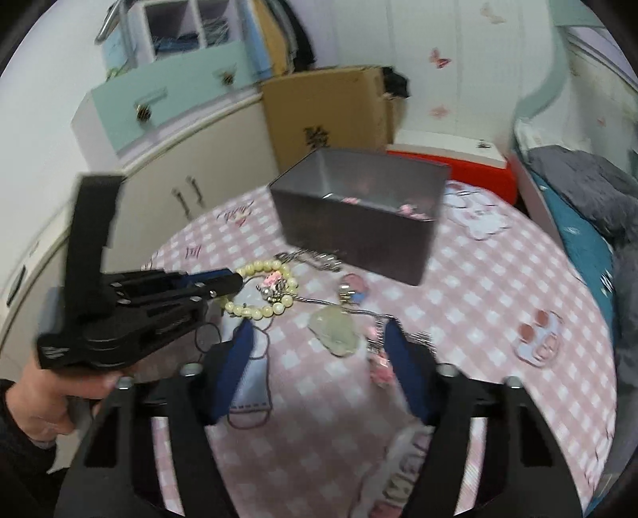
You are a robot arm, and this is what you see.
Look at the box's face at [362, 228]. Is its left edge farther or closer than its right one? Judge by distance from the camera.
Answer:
farther
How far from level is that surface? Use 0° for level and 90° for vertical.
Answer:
90 deg
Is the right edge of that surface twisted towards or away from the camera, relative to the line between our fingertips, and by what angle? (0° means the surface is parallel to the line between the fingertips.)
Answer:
31 deg towards
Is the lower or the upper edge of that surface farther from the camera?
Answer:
lower
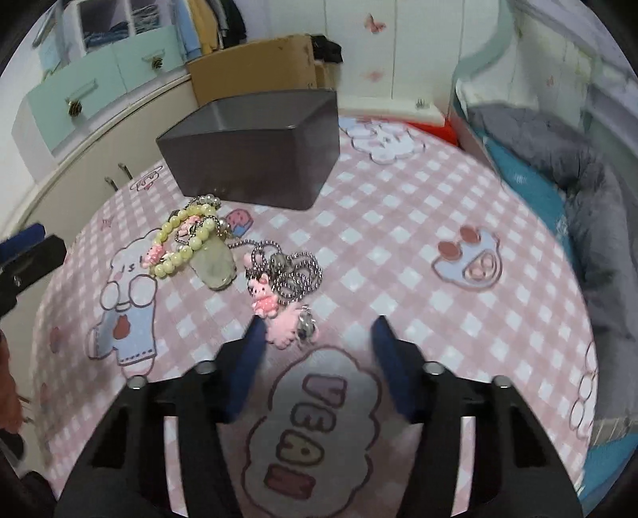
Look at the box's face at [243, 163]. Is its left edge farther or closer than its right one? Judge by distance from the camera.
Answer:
farther
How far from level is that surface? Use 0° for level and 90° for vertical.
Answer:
90 deg
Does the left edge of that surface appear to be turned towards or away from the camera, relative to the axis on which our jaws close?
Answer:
away
